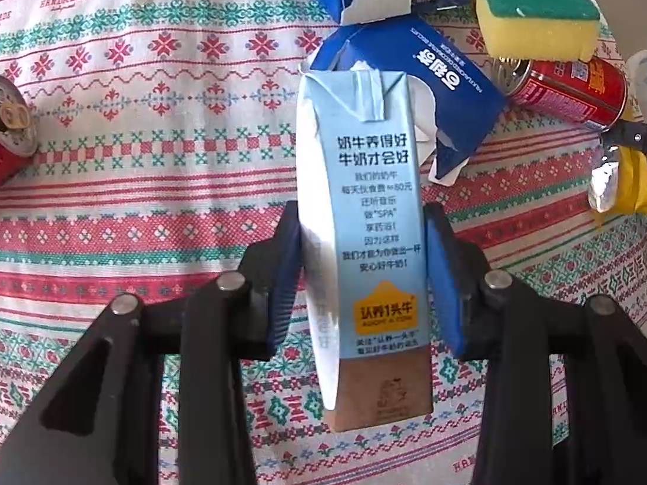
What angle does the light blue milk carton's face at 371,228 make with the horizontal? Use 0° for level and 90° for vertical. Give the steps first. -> Normal (right, down, forward): [0.04, 0.07, -1.00]
Up: [0.16, -0.02, -0.99]
Result: 9°.
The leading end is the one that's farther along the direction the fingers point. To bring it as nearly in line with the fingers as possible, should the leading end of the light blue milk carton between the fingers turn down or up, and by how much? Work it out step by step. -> Ends: upper 353,68; lower 375,429
Axis, lower to upper (right, down, forward): [-0.05, -1.00, -0.07]
Fingers: [0.09, -0.56, 0.82]
Result: Turn it down by 60°.
